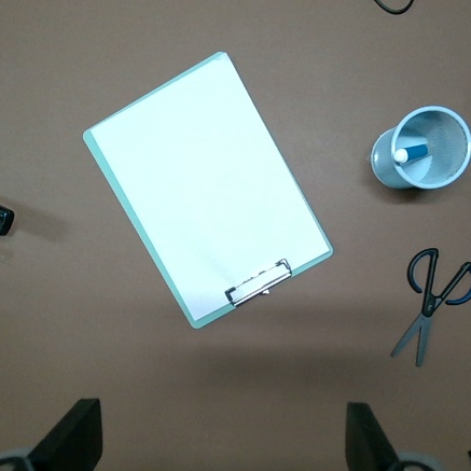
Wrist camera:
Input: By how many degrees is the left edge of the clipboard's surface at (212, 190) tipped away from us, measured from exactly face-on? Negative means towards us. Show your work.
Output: Normal (right, down, forward): x=-0.08, y=0.02, z=-1.00
Result: 8
